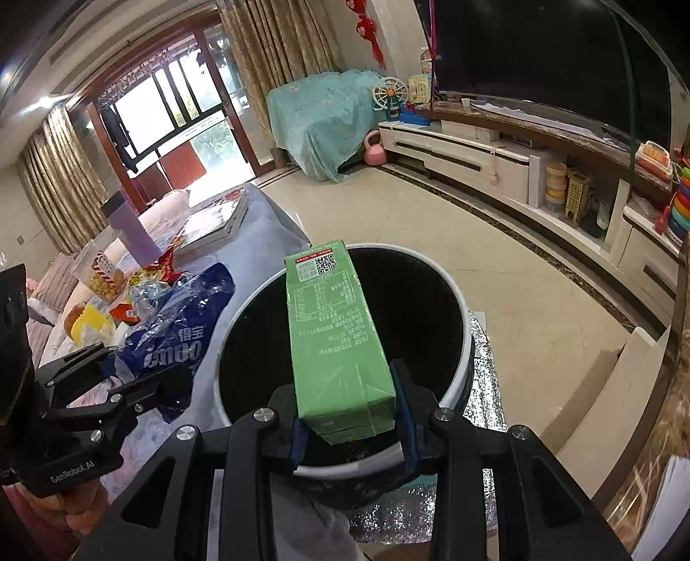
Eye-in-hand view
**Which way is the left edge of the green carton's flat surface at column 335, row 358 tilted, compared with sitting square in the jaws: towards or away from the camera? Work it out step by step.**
Normal (right, down, forward): [-0.18, -0.68, -0.71]
Line between the fingertips: [1.00, 0.00, -0.01]
Result: away

